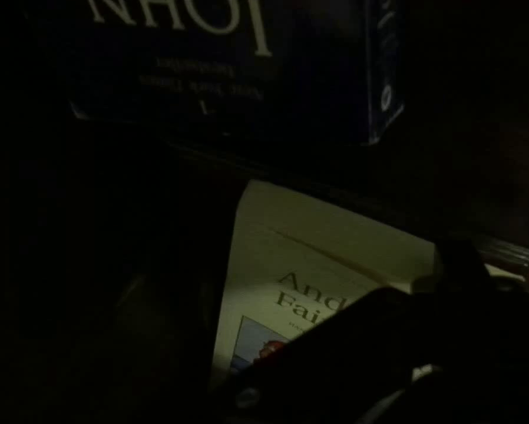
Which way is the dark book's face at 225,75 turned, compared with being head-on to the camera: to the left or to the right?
left

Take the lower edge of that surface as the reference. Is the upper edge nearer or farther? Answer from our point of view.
nearer

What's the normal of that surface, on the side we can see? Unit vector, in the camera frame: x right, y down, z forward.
[-0.39, 0.67, -0.64]

